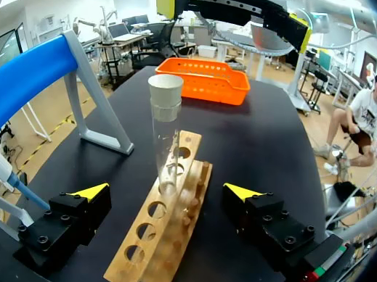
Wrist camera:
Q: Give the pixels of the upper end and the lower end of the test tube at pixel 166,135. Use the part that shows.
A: 165,74 and 167,196
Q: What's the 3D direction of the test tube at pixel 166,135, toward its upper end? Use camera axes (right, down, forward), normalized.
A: (0.09, -0.69, -0.72)
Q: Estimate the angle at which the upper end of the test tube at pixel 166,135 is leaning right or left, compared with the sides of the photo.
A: left by 1 degree
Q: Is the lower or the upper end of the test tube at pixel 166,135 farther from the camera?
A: lower
